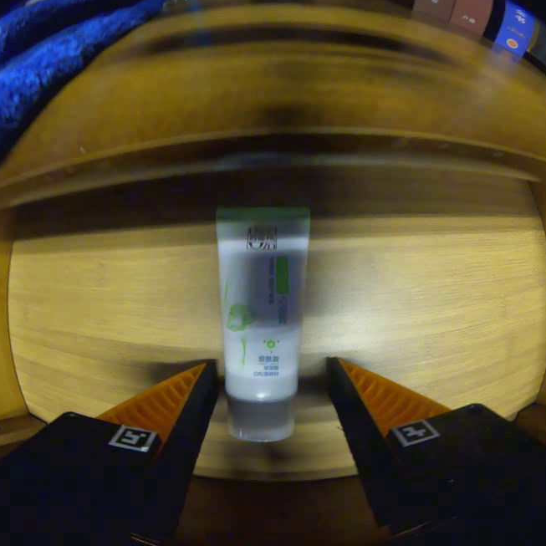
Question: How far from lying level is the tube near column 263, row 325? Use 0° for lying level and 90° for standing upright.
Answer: 9°

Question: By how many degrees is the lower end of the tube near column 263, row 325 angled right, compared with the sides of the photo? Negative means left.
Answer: -1

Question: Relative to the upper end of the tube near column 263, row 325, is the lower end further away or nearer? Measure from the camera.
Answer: further away

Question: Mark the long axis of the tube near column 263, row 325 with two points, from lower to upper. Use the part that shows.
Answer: column 261, row 442 and column 265, row 207

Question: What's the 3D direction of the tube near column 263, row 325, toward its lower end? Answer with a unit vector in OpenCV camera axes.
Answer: (-0.02, 1.00, 0.10)

